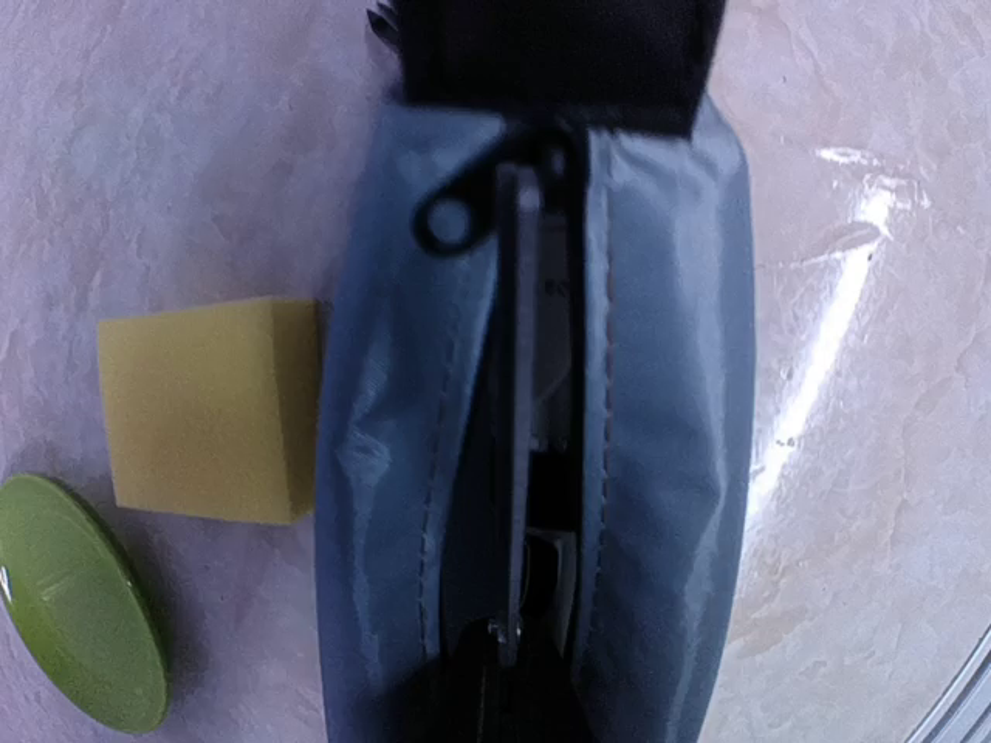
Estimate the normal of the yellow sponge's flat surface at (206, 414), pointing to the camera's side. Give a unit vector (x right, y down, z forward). x=-0.17, y=0.09, z=-0.98
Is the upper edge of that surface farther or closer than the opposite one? Closer
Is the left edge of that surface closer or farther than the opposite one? Farther
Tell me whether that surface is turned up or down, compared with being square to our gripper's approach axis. Up
